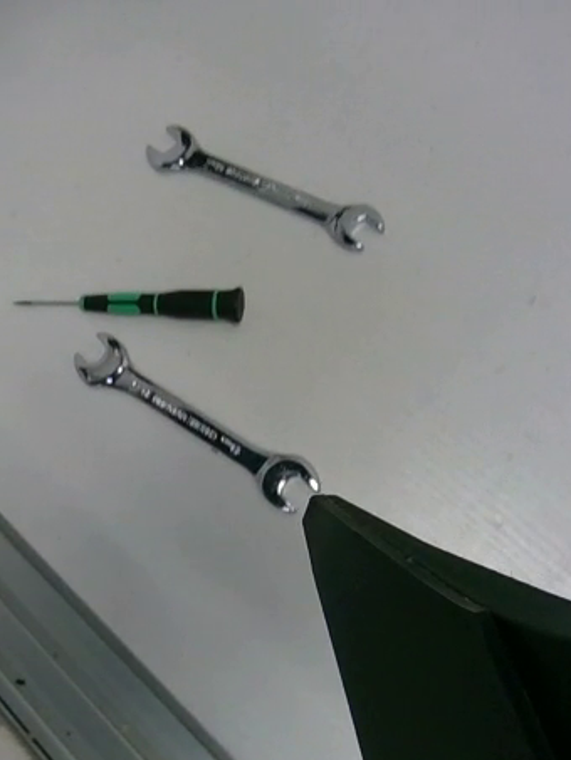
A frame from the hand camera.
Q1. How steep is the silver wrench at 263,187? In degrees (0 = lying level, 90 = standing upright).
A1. 0 deg

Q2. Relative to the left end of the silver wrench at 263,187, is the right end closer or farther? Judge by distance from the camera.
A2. closer

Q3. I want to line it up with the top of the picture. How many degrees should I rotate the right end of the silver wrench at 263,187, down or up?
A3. turn it up by 24 deg

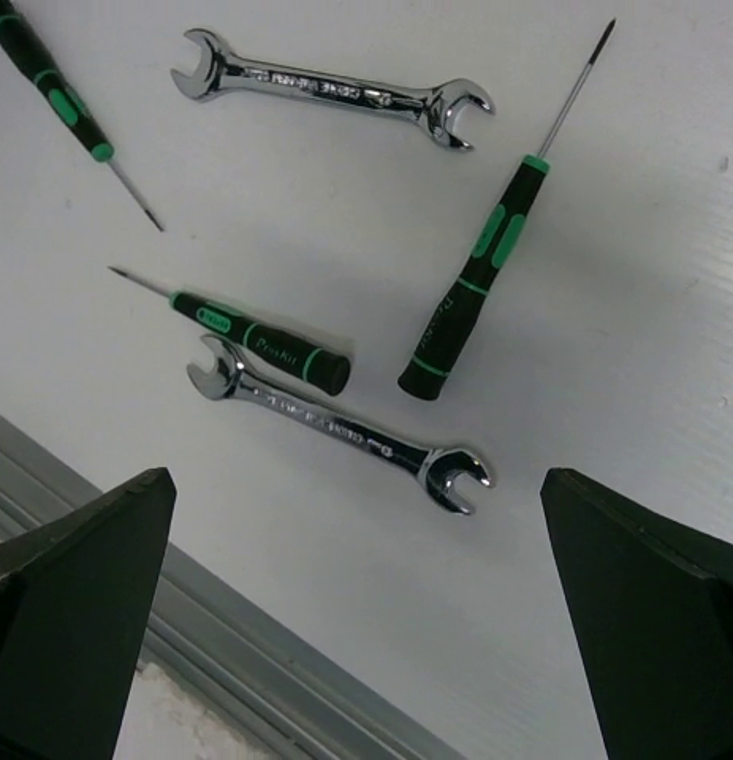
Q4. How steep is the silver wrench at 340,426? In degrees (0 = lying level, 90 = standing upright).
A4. 0 deg

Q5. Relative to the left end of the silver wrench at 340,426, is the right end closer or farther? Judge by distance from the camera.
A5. closer

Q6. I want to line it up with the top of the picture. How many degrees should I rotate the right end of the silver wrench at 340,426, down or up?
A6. turn it up by 24 deg

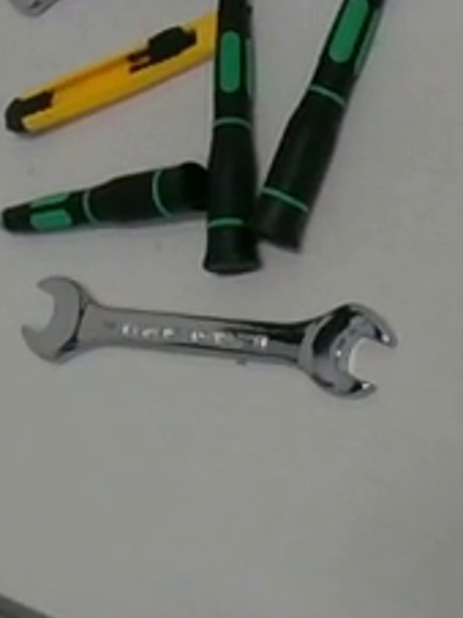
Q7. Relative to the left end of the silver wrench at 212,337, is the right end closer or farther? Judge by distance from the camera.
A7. closer

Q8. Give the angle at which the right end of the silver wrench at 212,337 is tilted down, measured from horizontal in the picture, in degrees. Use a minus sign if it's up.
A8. 6

